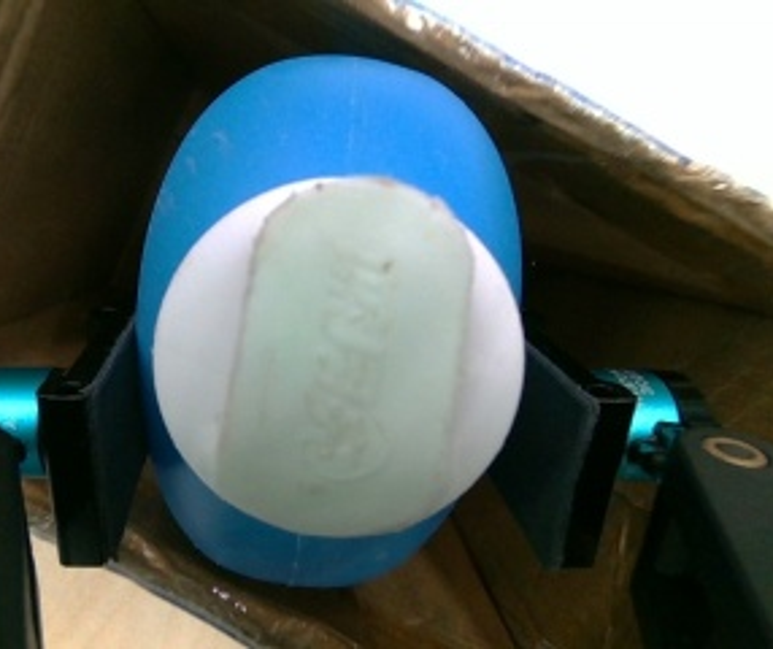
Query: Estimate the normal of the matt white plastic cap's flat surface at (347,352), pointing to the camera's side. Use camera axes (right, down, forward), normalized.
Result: [0.17, 0.24, -0.96]
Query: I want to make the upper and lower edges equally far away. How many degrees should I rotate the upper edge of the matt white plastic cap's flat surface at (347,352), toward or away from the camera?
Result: Turn it away from the camera by 17°
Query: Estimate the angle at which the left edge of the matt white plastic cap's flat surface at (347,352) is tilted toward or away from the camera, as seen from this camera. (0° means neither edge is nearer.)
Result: Toward by 7°
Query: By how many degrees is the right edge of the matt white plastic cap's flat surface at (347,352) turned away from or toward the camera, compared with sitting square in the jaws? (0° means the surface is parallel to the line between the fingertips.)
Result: Toward by 2°
